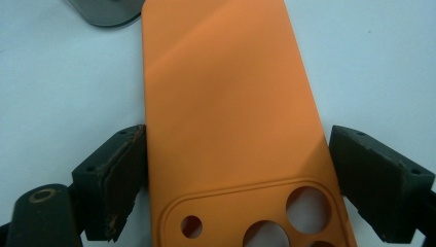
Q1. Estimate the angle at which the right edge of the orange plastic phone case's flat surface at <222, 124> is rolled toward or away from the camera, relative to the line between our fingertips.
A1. 0°

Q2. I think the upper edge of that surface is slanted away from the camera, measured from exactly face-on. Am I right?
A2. yes

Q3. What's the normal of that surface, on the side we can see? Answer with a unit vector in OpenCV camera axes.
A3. (0.00, -0.32, -0.95)

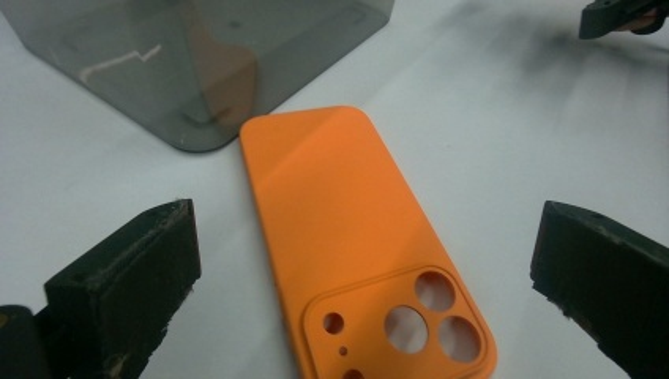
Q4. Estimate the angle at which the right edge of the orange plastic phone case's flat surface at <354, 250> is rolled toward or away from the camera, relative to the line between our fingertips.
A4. 7° away

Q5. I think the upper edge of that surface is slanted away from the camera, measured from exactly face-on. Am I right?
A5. yes

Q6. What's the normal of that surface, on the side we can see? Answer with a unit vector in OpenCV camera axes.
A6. (0.13, -0.61, -0.78)

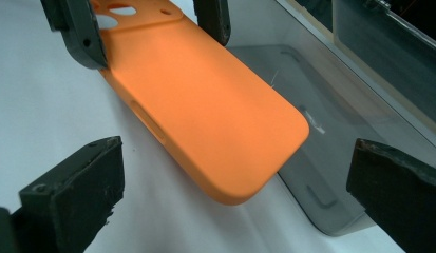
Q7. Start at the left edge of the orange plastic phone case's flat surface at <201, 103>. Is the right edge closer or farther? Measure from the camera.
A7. farther

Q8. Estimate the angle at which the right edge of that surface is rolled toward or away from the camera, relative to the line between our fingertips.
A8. 17° away

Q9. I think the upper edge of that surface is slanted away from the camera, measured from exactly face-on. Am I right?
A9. yes

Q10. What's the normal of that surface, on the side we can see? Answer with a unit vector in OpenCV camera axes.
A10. (0.33, -0.59, -0.74)

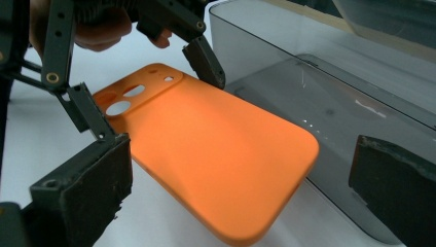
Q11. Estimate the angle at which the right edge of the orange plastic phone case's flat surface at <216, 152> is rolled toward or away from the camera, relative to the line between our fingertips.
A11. 4° toward

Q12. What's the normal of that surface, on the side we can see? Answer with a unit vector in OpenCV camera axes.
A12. (-0.06, -0.71, -0.70)

